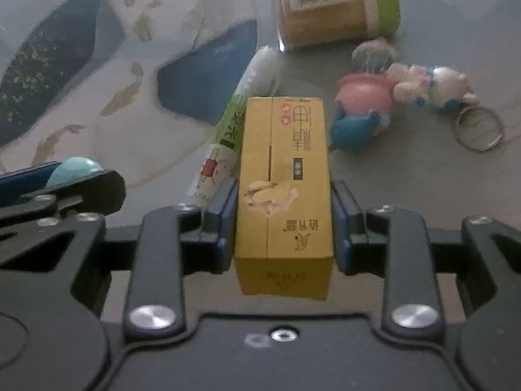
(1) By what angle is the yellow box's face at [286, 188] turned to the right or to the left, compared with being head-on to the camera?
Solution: 3° to the left
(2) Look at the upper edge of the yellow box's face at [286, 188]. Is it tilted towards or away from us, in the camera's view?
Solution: away from us
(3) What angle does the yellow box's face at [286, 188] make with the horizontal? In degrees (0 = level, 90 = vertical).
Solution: 13°
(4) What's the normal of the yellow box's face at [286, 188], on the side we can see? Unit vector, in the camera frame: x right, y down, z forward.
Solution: (-0.09, -0.59, -0.80)
